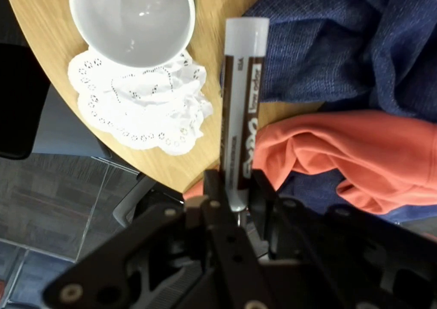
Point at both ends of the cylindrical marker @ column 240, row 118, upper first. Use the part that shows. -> column 248, row 17 and column 232, row 211
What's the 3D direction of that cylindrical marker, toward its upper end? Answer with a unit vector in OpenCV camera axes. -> x=0.05, y=-0.93, z=-0.36
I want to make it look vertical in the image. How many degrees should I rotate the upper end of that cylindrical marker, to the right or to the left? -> Turn it 5 deg to the left
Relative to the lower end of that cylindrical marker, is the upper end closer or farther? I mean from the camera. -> Closer
